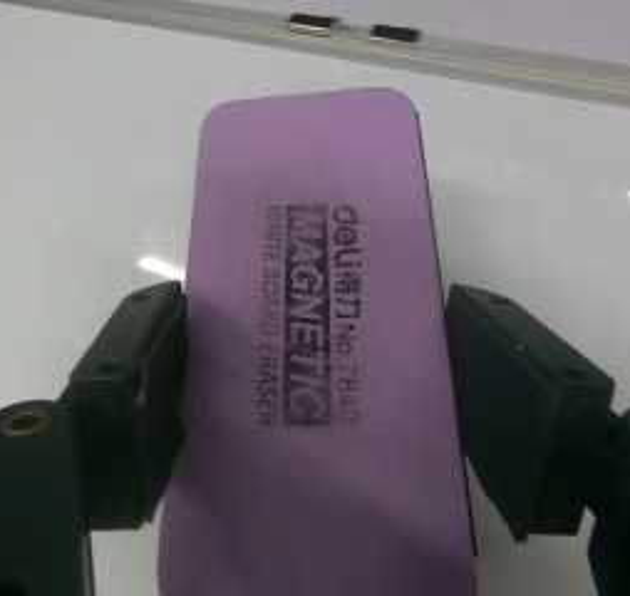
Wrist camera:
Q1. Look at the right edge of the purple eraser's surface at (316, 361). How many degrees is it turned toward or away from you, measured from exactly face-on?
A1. Toward me by 3 deg

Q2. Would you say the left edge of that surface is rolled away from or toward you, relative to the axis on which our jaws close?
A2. Away from me

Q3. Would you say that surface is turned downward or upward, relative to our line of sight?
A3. Upward

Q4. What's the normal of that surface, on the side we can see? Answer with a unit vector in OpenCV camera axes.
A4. (-0.05, -0.42, -0.91)

